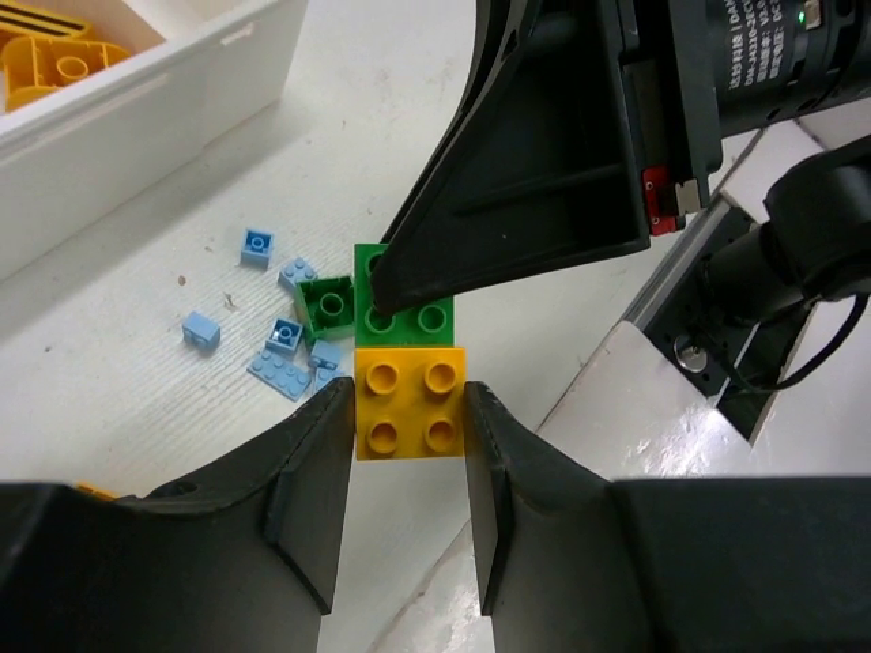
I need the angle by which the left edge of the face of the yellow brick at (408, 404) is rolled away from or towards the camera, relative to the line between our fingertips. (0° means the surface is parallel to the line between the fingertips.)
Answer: 8 degrees towards the camera
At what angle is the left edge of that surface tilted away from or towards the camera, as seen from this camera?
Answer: 5 degrees towards the camera
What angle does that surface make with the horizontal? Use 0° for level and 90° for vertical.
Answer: 25 degrees
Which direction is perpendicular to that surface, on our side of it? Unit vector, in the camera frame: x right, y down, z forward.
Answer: [0.13, -0.03, -0.99]
